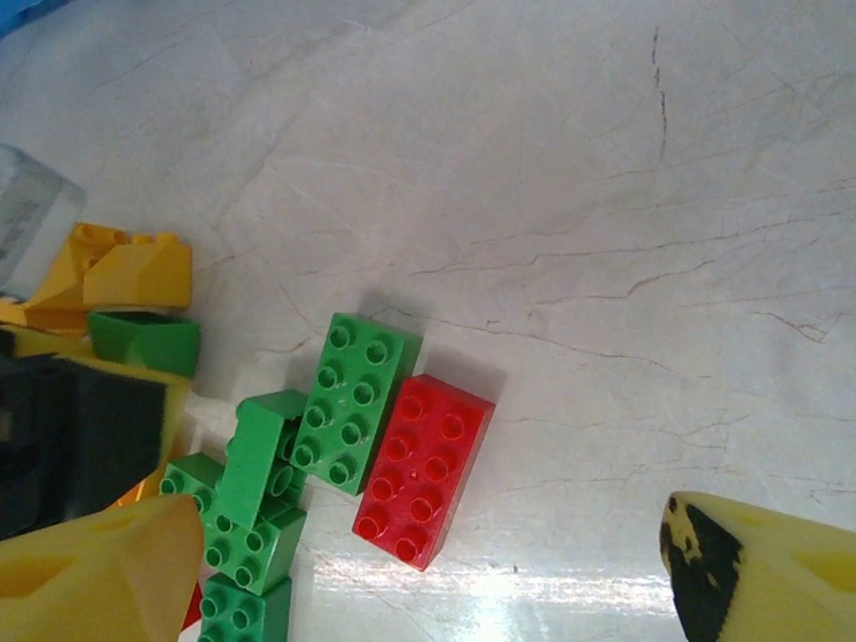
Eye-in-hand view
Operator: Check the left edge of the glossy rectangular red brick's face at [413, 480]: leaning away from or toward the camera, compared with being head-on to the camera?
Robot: away from the camera
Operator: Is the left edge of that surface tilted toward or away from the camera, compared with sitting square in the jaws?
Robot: away from the camera
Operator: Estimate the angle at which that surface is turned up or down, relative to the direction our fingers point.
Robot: up by 27 deg
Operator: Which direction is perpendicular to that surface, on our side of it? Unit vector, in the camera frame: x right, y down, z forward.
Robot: [-0.30, -0.02, -0.95]
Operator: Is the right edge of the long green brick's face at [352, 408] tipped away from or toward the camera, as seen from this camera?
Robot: toward the camera
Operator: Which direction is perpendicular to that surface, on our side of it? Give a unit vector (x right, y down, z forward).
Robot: [-0.32, 0.00, -0.95]
